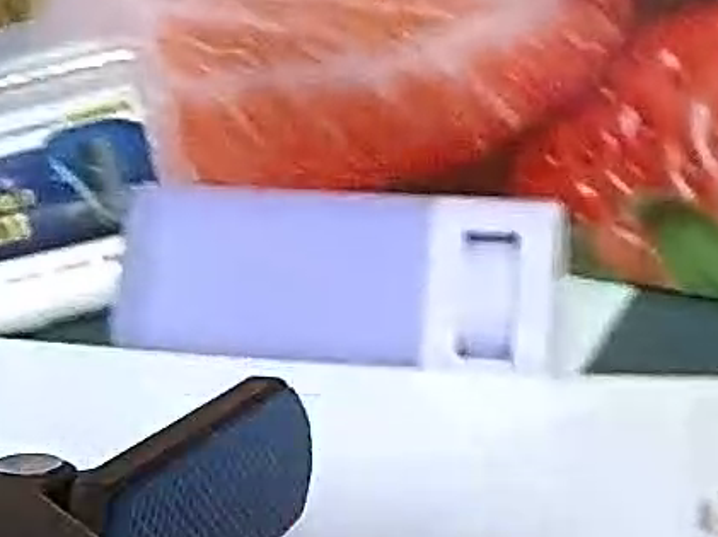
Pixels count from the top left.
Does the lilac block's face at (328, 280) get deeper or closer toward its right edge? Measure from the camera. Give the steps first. Normal (right, down, forward): x=-0.14, y=-0.58, z=-0.81
Result: closer
